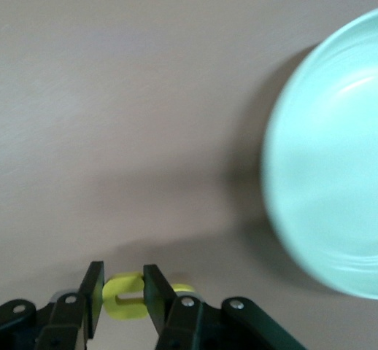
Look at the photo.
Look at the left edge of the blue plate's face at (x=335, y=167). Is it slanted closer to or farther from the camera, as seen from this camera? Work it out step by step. Normal (right, down, forward): (0.25, 0.09, -0.96)
Result: Closer
